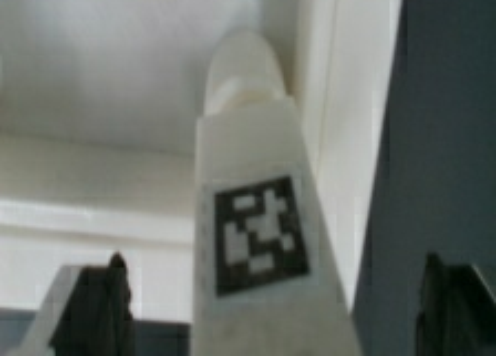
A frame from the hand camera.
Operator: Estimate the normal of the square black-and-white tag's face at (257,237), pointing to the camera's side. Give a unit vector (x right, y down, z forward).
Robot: (-0.10, -0.78, -0.61)
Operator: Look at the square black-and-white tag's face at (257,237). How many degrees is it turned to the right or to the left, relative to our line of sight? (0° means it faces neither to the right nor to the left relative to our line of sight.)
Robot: 7 deg left
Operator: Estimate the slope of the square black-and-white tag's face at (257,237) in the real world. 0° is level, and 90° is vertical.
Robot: 86 deg
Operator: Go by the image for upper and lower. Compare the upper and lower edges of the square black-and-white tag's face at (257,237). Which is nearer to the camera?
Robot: lower
